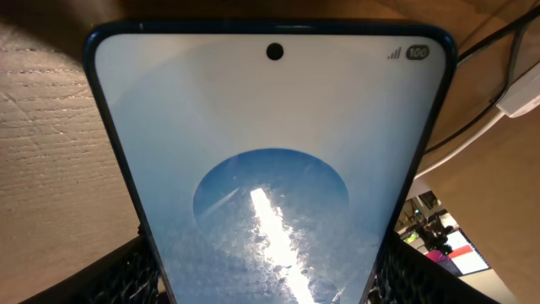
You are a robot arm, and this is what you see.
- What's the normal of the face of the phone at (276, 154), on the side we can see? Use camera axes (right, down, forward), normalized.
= [0.02, 0.49, -0.87]
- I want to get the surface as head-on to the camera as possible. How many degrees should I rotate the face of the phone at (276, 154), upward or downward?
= Turn it 30 degrees up.
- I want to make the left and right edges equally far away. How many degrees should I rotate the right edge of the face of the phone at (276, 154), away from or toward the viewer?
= Turn it 3 degrees toward the viewer.
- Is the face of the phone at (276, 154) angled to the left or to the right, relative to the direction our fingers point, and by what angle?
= 2 degrees right.
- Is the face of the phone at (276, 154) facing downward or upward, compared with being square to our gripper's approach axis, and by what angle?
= 4 degrees down.
